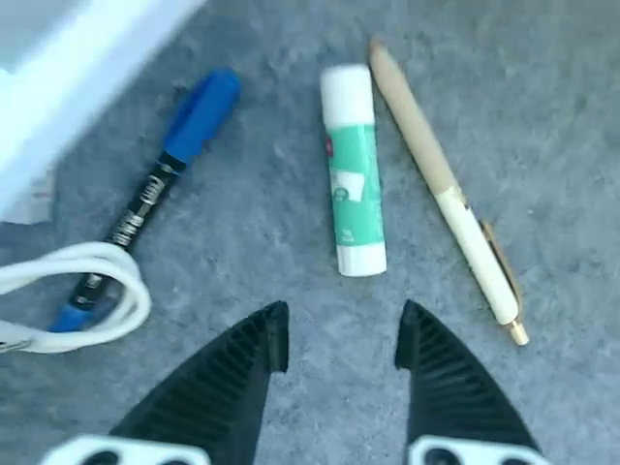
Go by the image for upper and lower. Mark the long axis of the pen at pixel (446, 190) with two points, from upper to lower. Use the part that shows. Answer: (369, 42) and (528, 342)
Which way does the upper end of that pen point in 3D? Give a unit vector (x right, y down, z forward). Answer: (-0.49, -0.87, -0.08)
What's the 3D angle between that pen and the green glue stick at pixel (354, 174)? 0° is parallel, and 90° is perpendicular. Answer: 24°.
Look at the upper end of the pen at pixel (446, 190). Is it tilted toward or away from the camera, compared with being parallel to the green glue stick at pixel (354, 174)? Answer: Toward.
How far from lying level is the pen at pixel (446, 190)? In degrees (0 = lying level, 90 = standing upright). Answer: 1°.
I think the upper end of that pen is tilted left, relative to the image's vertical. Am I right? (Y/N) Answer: Y
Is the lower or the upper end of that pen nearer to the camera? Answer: Upper.
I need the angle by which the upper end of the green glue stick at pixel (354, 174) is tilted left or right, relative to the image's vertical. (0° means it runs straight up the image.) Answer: 5° left.
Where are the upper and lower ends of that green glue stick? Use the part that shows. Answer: (345, 65) and (362, 276)
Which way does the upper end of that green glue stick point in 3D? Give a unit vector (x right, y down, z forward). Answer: (-0.09, -0.99, -0.07)
